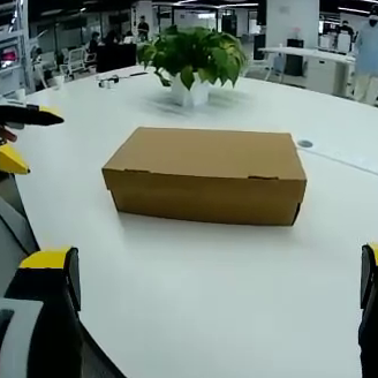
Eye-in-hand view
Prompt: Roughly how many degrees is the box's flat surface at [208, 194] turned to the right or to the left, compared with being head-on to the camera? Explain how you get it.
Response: Normal (right, down, forward): x=-0.20, y=0.64, z=-0.74
Result: 11° left

